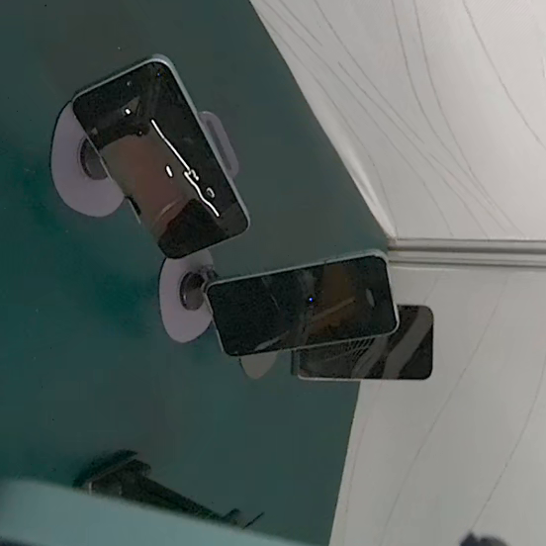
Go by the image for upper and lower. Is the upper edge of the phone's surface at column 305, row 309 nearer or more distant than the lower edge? Nearer
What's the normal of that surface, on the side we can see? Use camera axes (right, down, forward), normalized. [-0.06, 0.51, -0.86]
